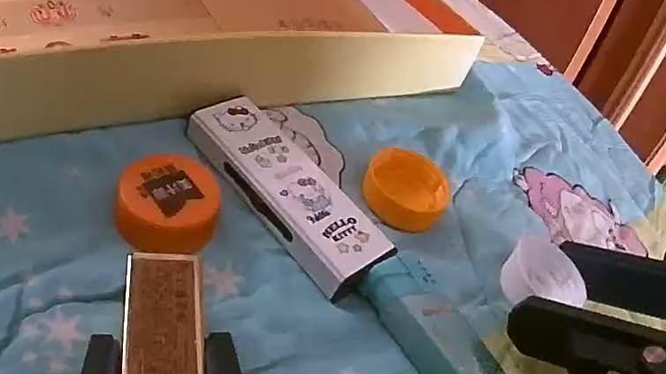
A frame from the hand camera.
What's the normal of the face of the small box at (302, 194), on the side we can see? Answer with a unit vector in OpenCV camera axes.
[0.31, -0.68, -0.67]

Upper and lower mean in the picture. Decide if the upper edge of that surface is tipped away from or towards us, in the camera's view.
away from us

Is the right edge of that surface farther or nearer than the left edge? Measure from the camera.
farther

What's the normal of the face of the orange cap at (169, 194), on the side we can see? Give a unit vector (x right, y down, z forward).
[0.33, -0.66, -0.67]

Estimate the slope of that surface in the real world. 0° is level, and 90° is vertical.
2 deg

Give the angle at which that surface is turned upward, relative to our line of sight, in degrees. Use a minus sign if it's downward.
41

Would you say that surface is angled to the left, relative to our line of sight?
no

